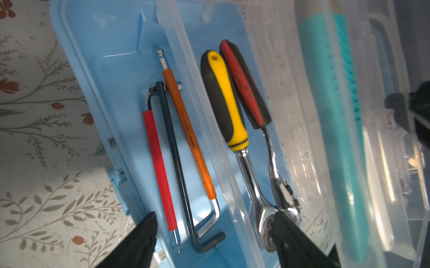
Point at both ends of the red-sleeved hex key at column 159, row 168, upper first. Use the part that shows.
column 142, row 91 and column 178, row 252

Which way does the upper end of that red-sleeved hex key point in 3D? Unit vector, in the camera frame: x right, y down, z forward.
[-0.19, -0.98, -0.09]

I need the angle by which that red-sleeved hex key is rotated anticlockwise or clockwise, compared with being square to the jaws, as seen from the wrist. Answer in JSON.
{"direction": "anticlockwise", "degrees": 12}

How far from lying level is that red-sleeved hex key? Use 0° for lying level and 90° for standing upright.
3 degrees

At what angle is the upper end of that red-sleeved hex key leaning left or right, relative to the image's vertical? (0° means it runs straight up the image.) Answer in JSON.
{"direction": "left", "degrees": 13}

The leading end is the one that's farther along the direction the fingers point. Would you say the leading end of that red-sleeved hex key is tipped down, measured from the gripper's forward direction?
no

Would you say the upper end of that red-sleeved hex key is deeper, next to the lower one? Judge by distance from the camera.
no

